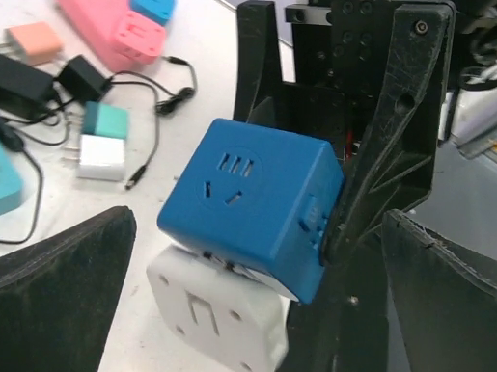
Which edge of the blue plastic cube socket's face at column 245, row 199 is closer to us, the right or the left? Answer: right
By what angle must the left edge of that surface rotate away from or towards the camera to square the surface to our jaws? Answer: turn it towards the camera by 19 deg
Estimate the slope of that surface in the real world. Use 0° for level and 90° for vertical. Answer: 48 deg
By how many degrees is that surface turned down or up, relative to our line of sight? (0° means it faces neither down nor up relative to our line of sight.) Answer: up by 28 deg
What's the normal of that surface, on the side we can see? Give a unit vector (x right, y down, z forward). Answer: x=-0.38, y=-0.46, z=-0.80
